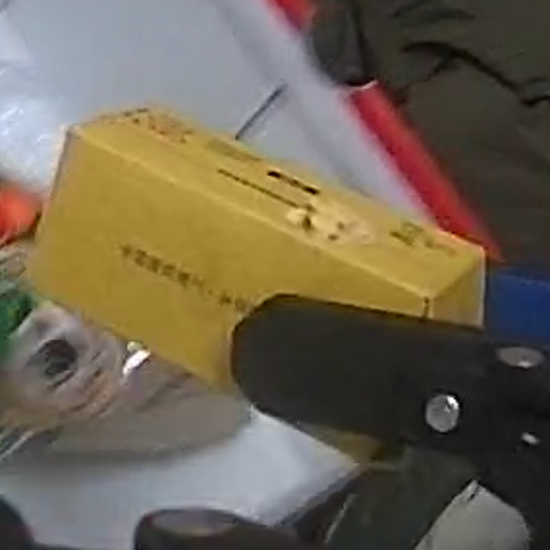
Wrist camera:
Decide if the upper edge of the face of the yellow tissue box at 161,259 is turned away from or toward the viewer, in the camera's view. Toward
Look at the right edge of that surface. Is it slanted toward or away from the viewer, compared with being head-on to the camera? Toward
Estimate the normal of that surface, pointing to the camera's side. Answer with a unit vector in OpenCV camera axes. x=-0.40, y=0.21, z=-0.89
